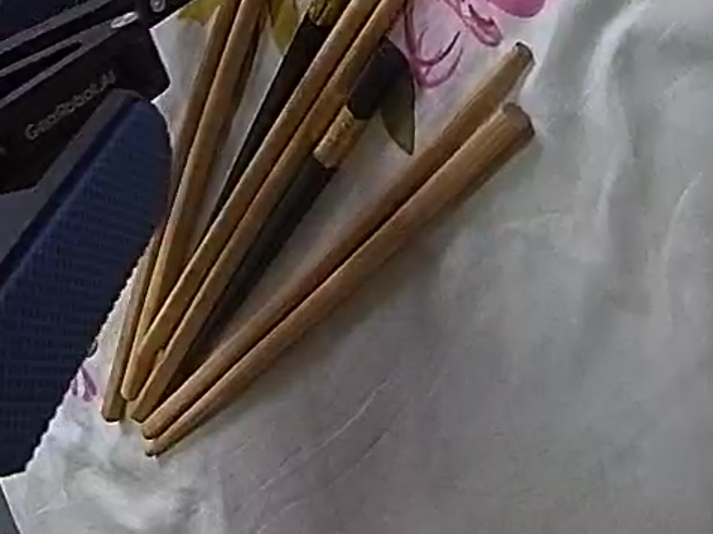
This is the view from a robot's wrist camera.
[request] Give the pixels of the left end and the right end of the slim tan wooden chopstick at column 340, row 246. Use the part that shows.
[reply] column 145, row 429 and column 532, row 54
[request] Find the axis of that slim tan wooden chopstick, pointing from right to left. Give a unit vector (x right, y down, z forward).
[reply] [-0.52, 0.50, 0.69]
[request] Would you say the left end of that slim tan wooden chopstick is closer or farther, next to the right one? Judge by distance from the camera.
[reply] Farther.
